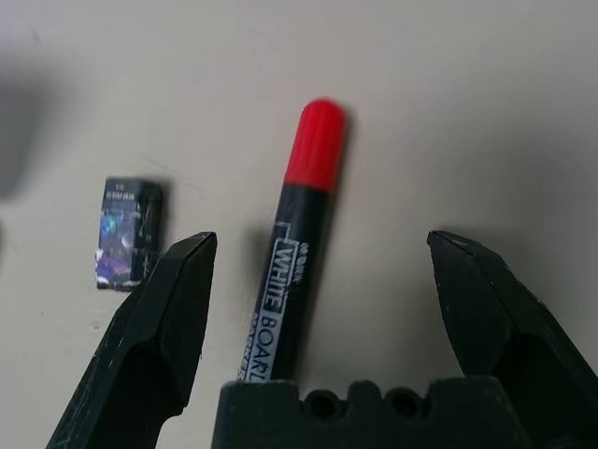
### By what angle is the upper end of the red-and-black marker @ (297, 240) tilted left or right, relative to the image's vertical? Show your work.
Ends: upper (327, 99); lower (265, 385)
Result: 12° right.

